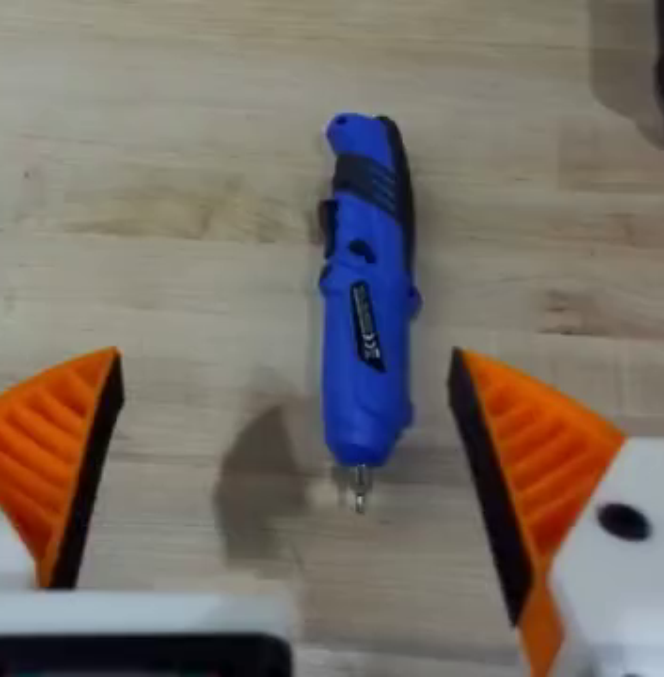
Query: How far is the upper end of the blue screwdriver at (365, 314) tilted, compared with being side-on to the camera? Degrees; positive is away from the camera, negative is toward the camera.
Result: 18
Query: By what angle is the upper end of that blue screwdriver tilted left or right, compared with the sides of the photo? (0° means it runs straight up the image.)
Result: right by 2 deg
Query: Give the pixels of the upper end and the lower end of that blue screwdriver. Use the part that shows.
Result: (374, 113) and (357, 512)
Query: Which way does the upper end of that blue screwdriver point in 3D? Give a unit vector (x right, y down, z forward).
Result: [0.05, -0.97, 0.25]
